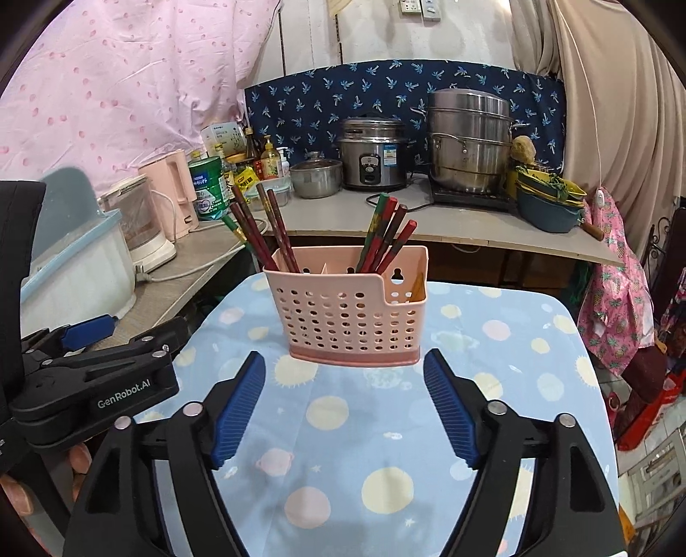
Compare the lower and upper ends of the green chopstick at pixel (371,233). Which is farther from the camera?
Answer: Lower.
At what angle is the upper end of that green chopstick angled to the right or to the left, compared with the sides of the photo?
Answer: Right by 19°.
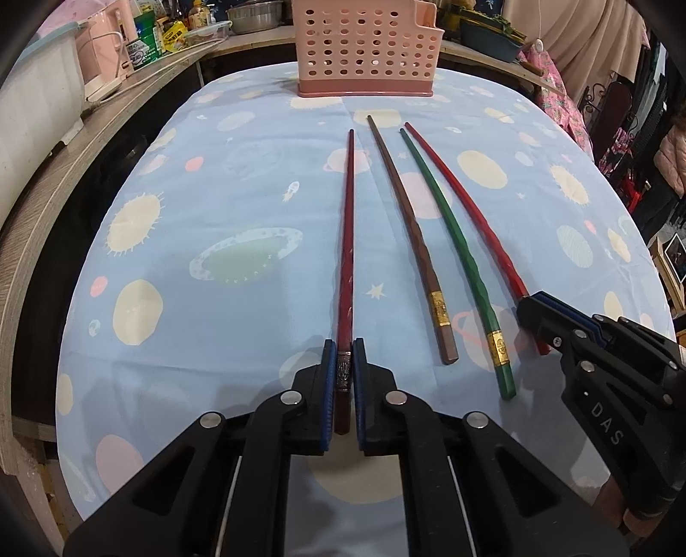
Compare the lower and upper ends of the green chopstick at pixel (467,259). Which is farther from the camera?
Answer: Upper.
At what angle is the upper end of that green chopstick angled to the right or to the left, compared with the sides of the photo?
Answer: Left by 22°.
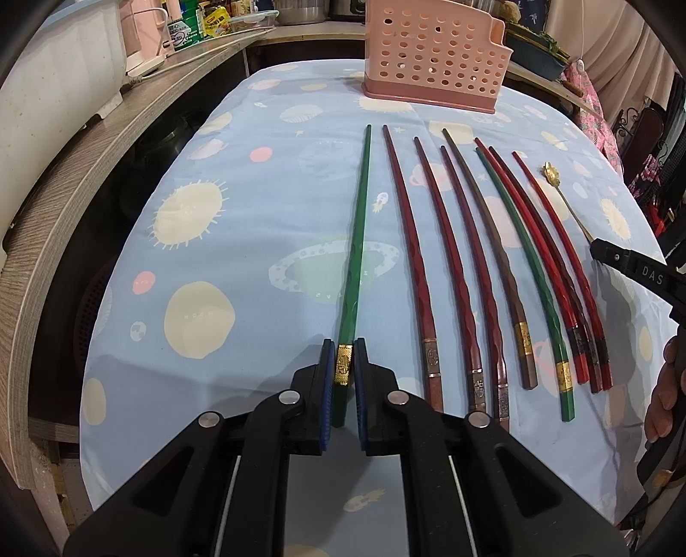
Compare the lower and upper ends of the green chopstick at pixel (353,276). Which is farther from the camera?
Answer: Upper.
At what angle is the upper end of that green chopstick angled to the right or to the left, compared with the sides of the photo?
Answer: Right by 6°.
